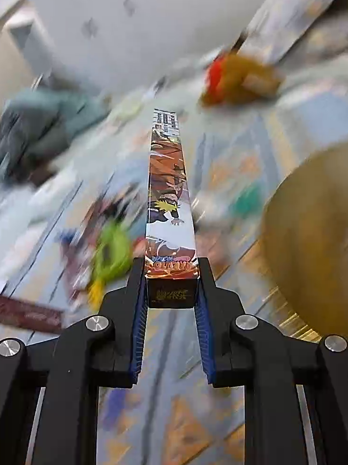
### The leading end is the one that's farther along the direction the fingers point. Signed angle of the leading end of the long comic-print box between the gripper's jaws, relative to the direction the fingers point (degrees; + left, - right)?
1

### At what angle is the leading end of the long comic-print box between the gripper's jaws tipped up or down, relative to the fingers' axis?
21 degrees up

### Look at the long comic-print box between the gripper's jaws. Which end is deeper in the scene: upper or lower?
upper

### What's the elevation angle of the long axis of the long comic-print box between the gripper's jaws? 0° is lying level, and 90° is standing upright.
4 degrees

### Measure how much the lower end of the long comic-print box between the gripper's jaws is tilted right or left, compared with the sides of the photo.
2 degrees right

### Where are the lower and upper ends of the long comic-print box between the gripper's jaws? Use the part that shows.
column 171, row 309 and column 164, row 108

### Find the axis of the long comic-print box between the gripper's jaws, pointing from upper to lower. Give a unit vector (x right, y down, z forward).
x=0.04, y=0.69, z=-0.72

